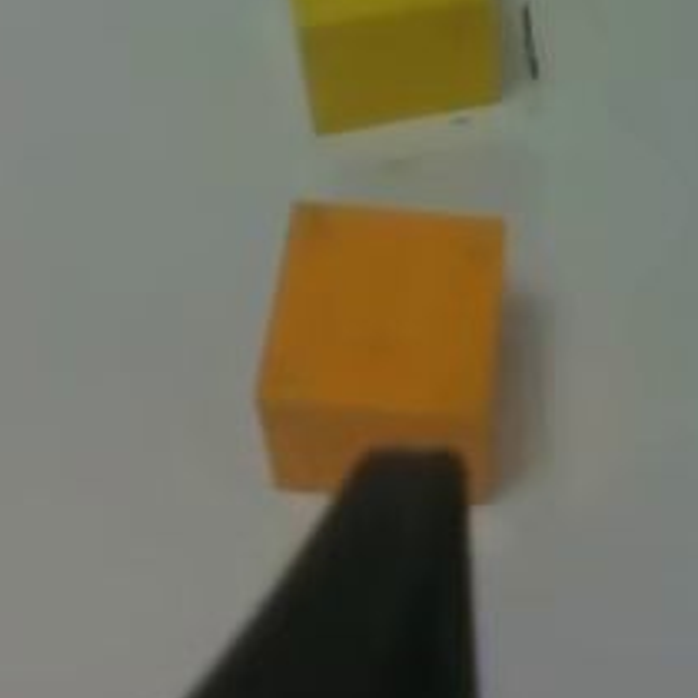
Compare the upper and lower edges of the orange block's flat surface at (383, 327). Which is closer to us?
the lower edge
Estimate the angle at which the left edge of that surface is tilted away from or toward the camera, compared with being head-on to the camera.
3 degrees away from the camera
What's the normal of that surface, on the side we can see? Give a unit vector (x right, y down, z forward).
x=-0.05, y=-0.48, z=-0.87
